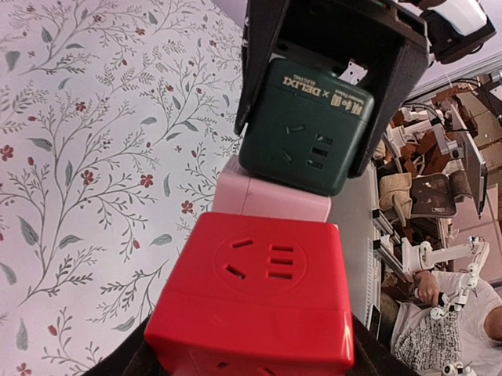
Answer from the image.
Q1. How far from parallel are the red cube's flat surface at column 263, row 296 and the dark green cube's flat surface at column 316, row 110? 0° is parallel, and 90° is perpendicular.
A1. 80°

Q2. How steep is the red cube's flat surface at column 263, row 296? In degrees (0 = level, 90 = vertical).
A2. 54°

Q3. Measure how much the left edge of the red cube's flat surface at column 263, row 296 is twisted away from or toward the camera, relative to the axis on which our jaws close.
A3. 0°

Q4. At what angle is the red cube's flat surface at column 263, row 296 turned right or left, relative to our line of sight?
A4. 3° right

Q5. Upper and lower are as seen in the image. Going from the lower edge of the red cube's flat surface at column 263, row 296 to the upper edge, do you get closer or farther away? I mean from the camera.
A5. farther away

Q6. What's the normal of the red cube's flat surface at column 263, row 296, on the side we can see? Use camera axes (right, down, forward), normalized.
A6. (0.01, -0.86, -0.52)

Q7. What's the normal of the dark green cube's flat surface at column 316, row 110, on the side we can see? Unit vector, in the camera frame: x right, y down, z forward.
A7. (-0.05, 0.36, -0.93)

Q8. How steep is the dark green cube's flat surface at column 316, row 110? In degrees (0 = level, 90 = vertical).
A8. 61°

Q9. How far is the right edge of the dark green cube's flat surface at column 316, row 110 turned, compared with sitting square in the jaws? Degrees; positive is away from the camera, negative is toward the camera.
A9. -3

